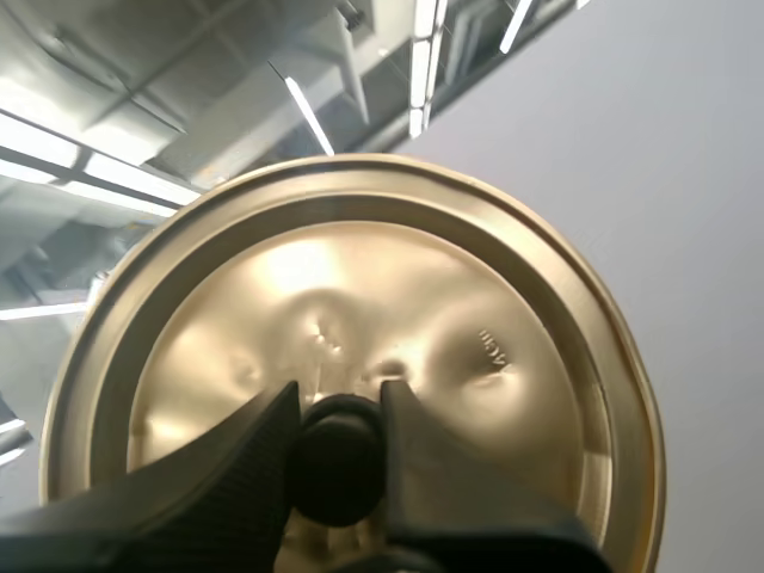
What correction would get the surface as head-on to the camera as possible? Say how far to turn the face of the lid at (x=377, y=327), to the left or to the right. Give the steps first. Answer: Normal (right, down, forward): (-0.09, -0.12, -0.99)
Result: Turn it to the right by 5 deg.
